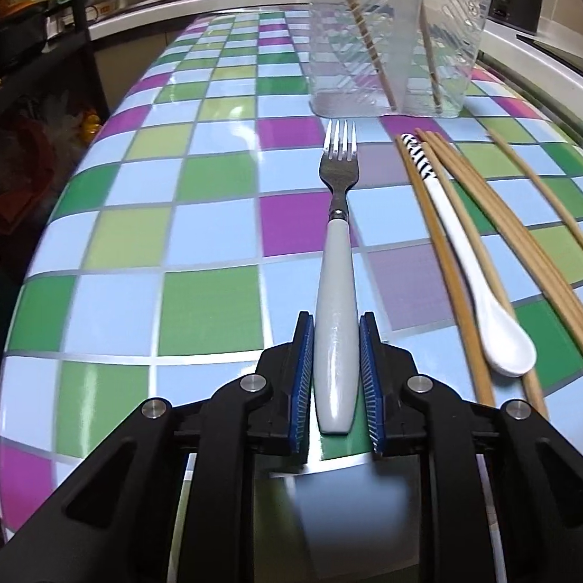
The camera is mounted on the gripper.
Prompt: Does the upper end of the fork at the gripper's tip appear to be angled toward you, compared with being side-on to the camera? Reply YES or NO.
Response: NO

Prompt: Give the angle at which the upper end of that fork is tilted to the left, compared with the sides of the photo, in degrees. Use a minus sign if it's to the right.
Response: -1

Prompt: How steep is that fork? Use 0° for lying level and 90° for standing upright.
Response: 6 degrees

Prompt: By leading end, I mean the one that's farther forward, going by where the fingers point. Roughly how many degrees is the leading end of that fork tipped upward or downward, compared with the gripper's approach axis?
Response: 28 degrees upward

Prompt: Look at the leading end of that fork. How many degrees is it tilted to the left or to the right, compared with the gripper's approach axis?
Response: 1 degree to the right

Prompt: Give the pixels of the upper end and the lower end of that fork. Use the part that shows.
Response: (340, 120) and (333, 433)

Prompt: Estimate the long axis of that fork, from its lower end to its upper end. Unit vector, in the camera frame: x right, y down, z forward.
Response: [0.11, -0.79, 0.60]

